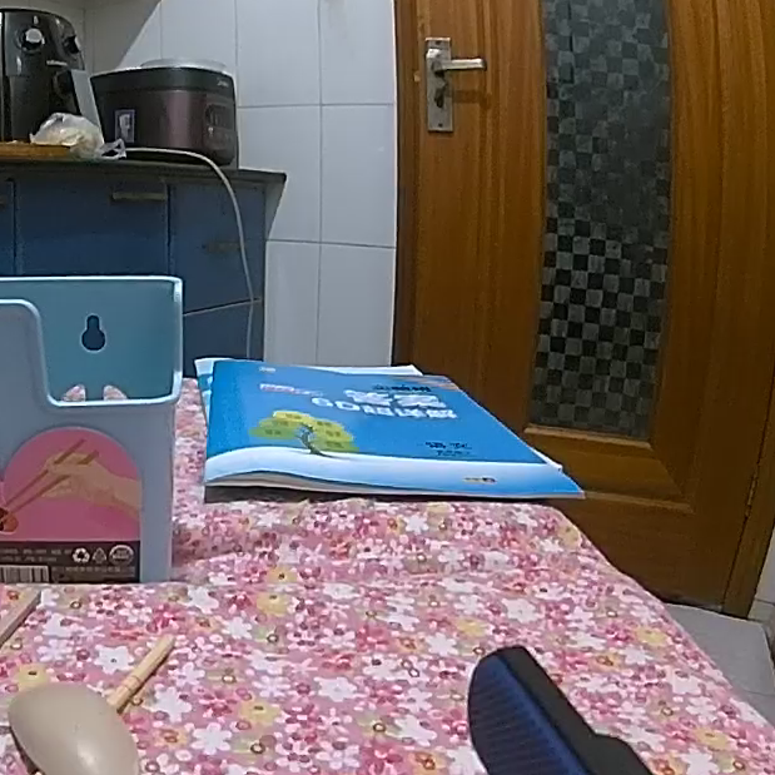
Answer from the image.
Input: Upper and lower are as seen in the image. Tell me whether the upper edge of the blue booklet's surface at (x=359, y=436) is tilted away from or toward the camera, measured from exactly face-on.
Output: Away.
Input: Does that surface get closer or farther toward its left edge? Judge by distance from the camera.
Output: Closer.
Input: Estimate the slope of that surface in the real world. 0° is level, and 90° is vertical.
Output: 4°.
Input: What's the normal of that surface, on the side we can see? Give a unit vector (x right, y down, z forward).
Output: [0.13, -0.97, -0.19]
